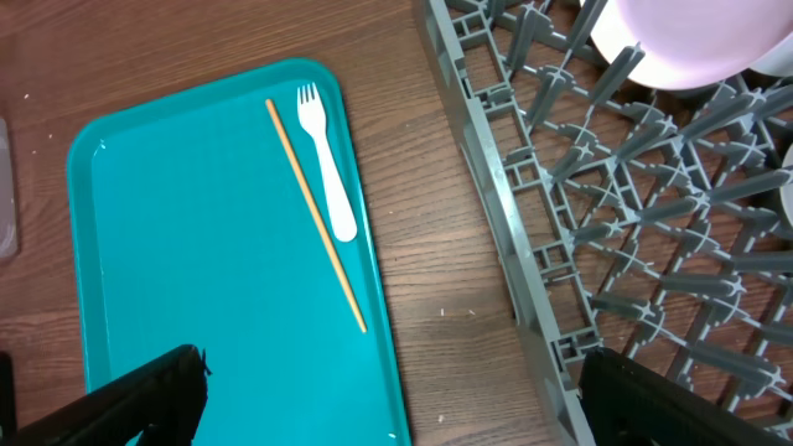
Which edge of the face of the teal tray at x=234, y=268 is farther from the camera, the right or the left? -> the left edge
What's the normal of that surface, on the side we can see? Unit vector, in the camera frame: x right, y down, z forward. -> x=-0.17, y=-0.11, z=-0.98
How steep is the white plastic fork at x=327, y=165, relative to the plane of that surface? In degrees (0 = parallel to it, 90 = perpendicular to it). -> 0°
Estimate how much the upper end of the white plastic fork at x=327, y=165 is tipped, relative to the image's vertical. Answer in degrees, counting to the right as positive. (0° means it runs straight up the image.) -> -16
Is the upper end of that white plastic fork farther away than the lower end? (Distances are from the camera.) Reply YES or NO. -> YES
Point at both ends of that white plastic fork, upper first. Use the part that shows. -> x=304, y=85 and x=348, y=241
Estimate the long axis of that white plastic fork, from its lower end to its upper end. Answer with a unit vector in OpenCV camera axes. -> x=-0.29, y=-0.95, z=0.15
